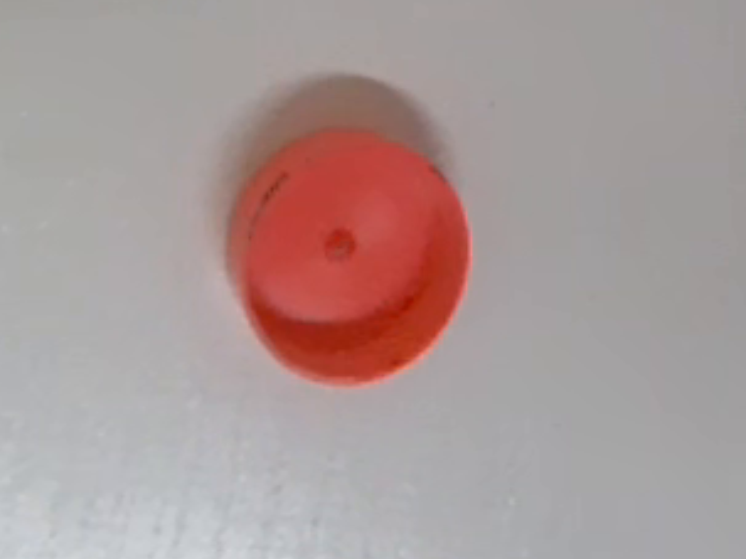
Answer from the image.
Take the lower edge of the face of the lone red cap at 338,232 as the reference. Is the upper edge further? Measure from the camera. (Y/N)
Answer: N
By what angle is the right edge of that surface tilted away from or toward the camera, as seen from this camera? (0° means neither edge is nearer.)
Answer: 18° away from the camera
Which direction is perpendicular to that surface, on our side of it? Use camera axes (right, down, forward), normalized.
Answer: [0.32, 0.31, -0.89]
